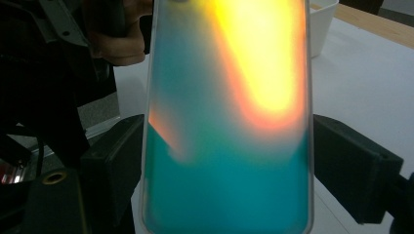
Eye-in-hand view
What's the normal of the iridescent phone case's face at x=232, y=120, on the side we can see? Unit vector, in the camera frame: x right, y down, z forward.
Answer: x=-0.01, y=-0.11, z=-0.99
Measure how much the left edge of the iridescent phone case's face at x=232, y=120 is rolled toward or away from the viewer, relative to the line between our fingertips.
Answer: Away by 1 deg
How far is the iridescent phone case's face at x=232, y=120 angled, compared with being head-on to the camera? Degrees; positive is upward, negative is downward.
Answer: 6
